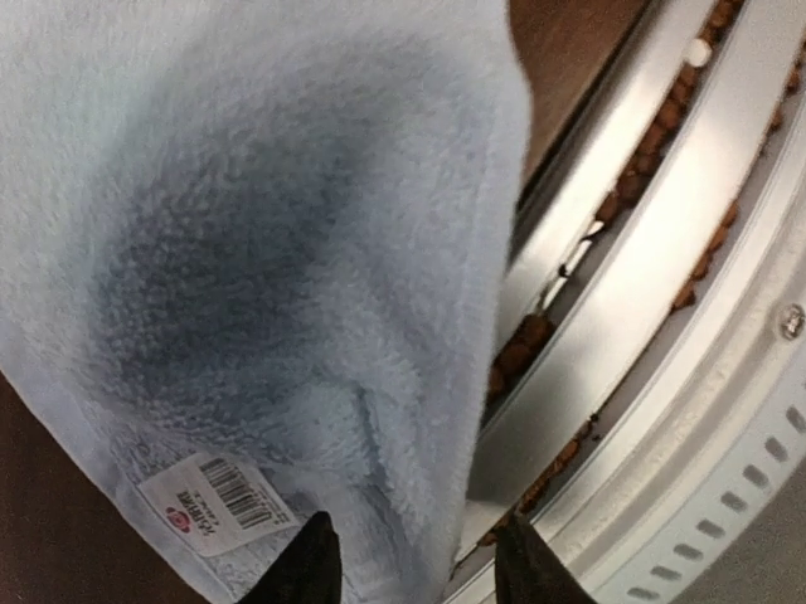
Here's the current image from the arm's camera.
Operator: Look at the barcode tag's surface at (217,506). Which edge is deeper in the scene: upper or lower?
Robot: the lower edge
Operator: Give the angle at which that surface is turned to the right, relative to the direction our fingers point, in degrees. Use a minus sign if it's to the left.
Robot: -3
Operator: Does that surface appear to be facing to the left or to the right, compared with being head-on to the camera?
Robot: to the left
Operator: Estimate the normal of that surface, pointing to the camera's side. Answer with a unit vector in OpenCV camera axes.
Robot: x=-0.08, y=0.22, z=-0.97
